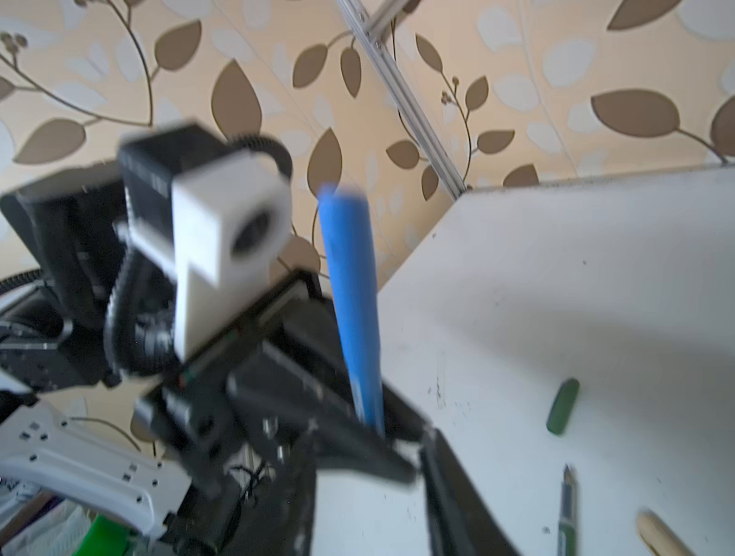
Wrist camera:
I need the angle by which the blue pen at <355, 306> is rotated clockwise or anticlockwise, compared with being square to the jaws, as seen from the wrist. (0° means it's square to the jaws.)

4 degrees anticlockwise

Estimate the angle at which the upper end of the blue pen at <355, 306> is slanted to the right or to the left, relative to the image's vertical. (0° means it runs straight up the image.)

7 degrees to the left

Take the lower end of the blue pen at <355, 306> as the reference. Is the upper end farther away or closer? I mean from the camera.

closer

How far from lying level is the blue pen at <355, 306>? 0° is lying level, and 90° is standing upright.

57 degrees

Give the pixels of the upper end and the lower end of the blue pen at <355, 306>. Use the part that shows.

<340, 186> and <372, 437>

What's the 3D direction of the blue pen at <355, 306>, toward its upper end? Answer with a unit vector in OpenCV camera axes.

(-0.08, -0.80, -0.60)

